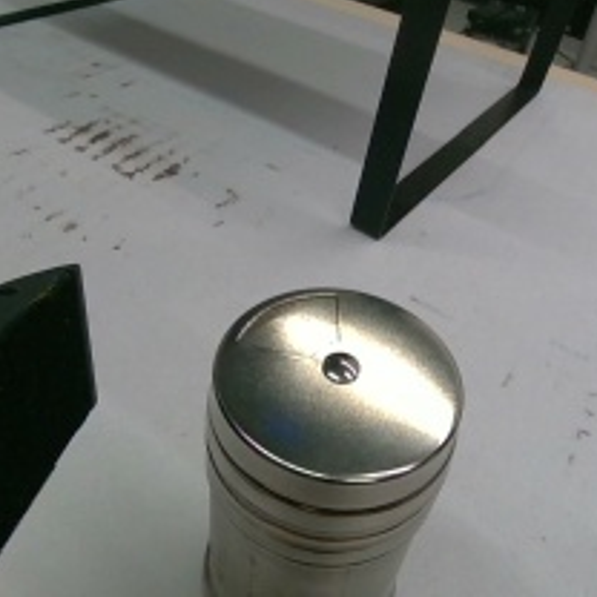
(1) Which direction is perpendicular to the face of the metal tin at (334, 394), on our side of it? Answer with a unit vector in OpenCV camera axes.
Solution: (0.07, -0.69, -0.72)
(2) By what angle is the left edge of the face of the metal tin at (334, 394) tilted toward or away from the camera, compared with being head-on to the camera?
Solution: toward by 7°
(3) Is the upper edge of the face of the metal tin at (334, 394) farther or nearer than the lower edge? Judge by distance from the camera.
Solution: farther
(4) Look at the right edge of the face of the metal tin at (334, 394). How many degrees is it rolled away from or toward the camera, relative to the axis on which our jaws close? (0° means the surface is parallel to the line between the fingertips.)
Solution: away by 5°
